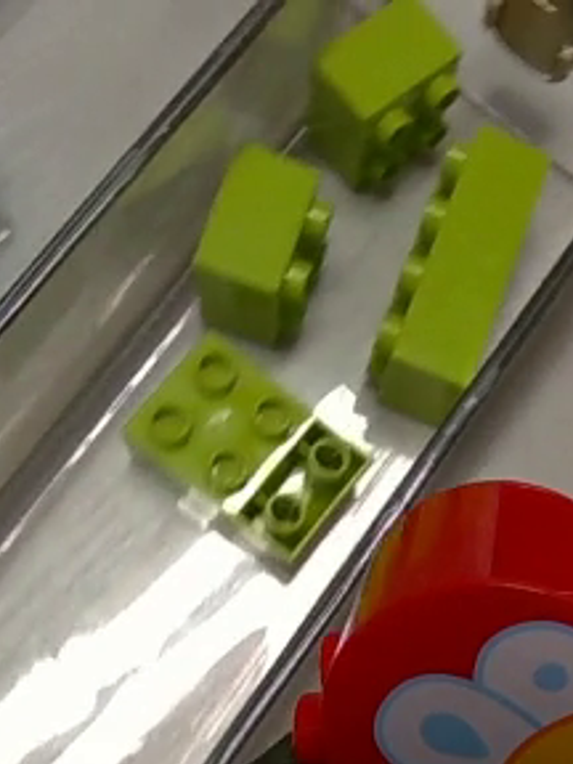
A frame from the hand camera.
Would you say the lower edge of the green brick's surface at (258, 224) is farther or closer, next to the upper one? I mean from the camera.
closer

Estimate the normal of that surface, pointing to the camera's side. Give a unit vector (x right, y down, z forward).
(0.03, -0.34, -0.94)

